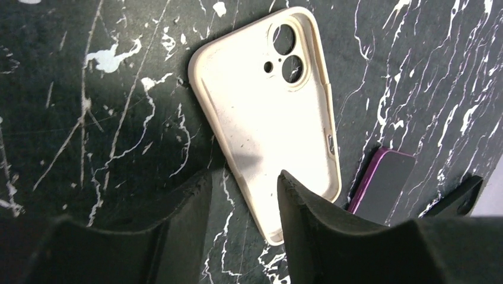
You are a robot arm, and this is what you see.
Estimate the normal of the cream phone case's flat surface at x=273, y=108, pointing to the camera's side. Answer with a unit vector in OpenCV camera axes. (0.52, 0.33, -0.79)
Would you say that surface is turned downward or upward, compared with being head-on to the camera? Down
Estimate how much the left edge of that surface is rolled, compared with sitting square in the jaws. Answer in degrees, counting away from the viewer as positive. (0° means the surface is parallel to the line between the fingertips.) -30
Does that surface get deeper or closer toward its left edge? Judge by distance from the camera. Closer
